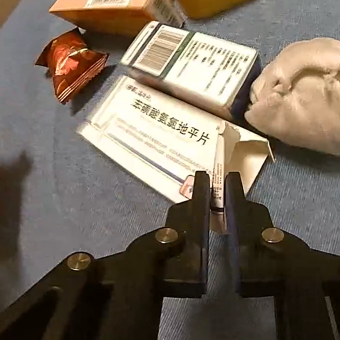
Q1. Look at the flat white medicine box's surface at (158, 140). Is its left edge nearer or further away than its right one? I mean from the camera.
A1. further away

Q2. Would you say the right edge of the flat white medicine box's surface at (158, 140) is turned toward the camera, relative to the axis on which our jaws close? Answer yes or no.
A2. yes

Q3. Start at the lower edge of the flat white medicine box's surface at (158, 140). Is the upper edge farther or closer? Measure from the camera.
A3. farther

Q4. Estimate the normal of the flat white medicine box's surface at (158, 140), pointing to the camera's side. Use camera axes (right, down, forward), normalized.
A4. [-0.50, -0.10, -0.86]

